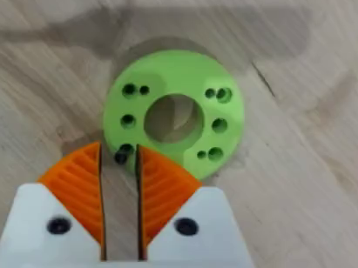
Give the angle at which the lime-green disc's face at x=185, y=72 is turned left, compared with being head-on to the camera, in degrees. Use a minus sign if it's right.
-12
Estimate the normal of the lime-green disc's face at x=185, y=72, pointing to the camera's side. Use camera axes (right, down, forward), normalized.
[0.18, 0.31, -0.93]
